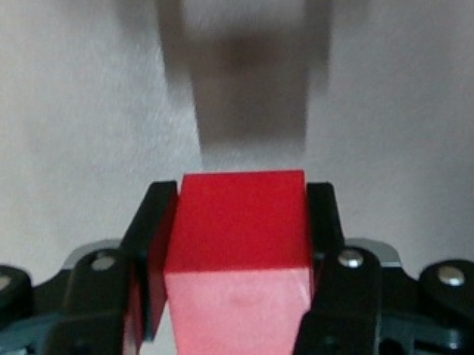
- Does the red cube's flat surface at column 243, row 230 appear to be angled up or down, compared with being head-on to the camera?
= up
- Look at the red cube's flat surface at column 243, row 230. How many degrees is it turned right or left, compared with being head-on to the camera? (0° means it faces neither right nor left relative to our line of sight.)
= left by 7 degrees
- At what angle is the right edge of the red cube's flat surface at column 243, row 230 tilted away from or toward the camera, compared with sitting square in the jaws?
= toward by 3 degrees
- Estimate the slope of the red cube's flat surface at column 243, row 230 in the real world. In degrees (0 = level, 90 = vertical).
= 84 degrees
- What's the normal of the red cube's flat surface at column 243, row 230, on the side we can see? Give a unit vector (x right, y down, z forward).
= x=-0.09, y=-0.79, z=-0.61
